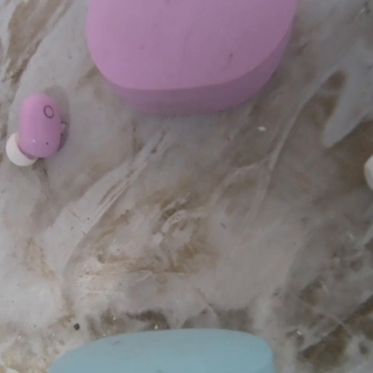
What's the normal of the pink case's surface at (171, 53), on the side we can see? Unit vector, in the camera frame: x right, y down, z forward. x=-0.17, y=-0.10, z=-0.98
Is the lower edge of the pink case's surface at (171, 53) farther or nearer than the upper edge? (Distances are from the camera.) Nearer
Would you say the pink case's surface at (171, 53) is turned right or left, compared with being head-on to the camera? Left
